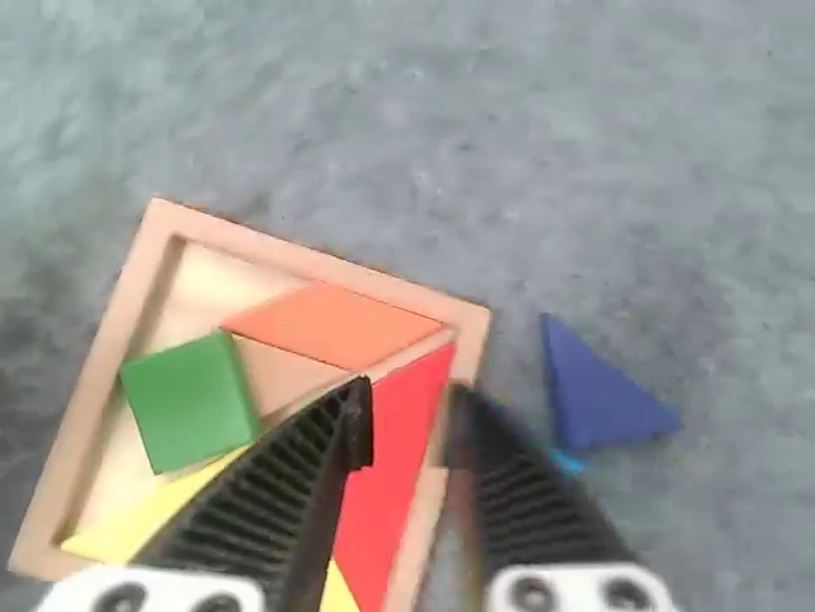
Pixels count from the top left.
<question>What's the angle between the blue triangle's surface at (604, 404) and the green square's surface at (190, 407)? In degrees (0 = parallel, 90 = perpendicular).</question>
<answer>5 deg</answer>
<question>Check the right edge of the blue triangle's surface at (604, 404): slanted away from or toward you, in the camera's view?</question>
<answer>Away</answer>
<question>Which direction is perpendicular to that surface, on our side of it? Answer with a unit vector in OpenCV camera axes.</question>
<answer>x=0.14, y=-0.21, z=-0.97</answer>
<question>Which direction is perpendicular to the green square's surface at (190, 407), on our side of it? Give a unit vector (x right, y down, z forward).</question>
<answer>x=0.08, y=-0.14, z=-0.99</answer>
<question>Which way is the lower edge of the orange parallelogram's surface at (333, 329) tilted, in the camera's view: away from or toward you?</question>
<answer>Toward</answer>
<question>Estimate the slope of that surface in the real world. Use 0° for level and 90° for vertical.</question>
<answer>2 deg</answer>
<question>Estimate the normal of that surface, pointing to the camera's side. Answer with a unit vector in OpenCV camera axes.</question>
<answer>x=0.13, y=-0.19, z=-0.97</answer>
